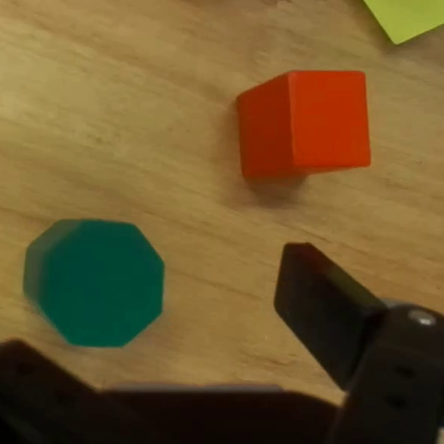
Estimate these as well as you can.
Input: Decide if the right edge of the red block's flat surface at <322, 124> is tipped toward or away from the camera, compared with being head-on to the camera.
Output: away from the camera
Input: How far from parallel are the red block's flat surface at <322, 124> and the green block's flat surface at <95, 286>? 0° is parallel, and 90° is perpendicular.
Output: 4°
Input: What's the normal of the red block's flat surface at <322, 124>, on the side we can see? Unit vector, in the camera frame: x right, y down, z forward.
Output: (0.43, -0.02, -0.90)
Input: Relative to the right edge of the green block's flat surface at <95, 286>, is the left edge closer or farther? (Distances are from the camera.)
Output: closer
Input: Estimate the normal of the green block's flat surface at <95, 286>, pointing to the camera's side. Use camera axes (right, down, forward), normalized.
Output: (0.44, 0.05, -0.89)
